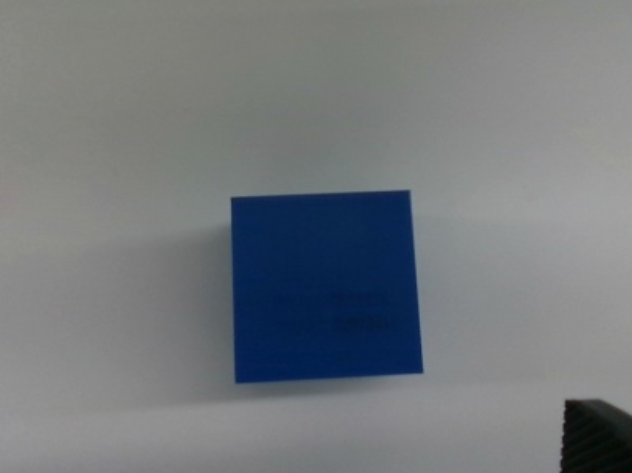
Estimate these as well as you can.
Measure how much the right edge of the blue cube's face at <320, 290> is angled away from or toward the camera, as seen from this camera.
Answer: Toward by 1°
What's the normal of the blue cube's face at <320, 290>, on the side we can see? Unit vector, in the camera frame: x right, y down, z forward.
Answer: (-0.02, -0.14, -0.99)
